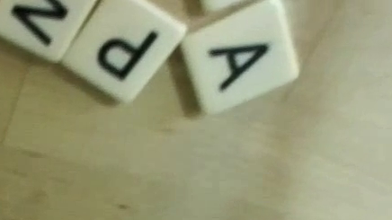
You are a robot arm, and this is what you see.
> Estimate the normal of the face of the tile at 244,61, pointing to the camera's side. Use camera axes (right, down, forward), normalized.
(0.27, 0.23, -0.94)
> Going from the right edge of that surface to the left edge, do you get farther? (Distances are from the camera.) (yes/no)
No.
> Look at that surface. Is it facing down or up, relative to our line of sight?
Down.
